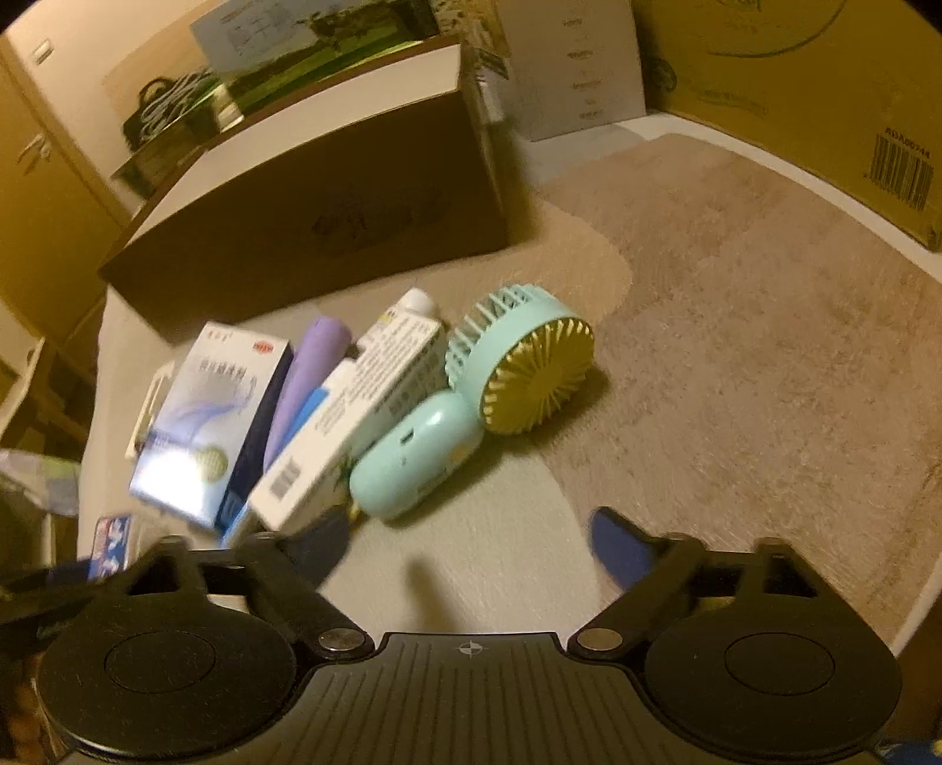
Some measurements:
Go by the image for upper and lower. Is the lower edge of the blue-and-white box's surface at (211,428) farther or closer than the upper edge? closer
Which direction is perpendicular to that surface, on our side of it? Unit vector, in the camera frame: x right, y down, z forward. (0.15, -0.51, -0.85)
